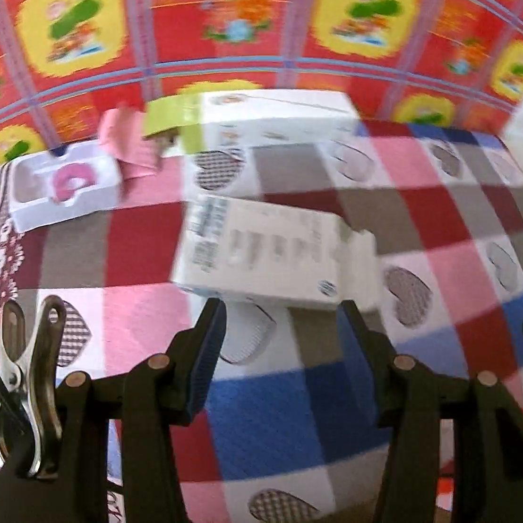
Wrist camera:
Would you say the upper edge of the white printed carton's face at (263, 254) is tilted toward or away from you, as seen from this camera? away
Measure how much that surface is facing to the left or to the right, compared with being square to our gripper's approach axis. 8 degrees right
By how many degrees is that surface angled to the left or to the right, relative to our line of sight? 4 degrees right
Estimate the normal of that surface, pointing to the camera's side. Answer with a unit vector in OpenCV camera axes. x=0.06, y=-0.39, z=-0.92
